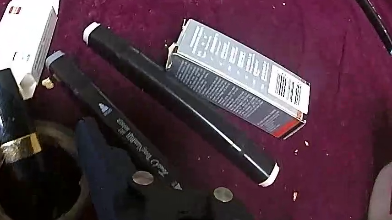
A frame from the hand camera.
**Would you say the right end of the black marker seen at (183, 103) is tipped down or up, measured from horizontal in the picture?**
down

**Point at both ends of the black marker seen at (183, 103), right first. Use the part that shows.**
(273, 181) and (85, 28)

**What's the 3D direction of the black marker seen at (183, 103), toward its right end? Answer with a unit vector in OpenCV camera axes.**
(0.79, 0.61, 0.04)

